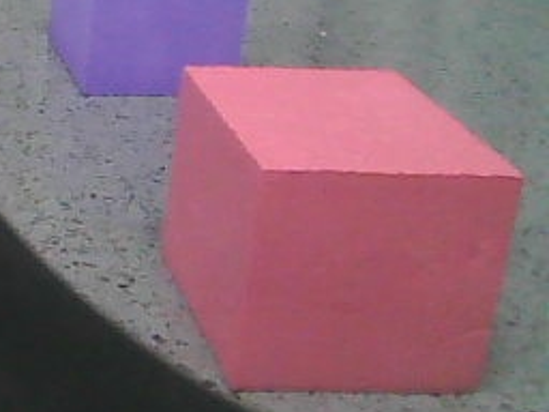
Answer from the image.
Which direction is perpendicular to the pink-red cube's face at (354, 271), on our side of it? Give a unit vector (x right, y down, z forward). (0.29, 0.49, -0.82)
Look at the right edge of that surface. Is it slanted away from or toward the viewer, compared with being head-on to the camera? Away
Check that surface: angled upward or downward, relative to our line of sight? Down
